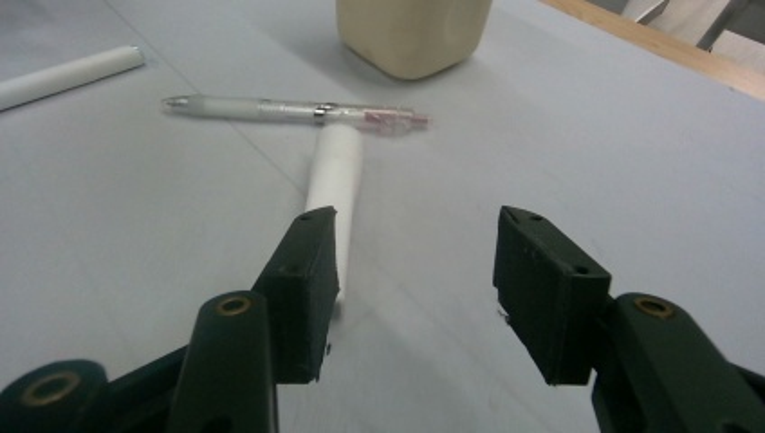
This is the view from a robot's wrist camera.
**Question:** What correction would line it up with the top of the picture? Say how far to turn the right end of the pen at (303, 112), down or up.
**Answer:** Turn it up by 4 degrees

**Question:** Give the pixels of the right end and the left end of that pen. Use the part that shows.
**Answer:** (428, 121) and (163, 103)

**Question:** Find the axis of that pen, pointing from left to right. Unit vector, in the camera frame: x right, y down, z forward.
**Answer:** x=1.00, y=0.05, z=0.07

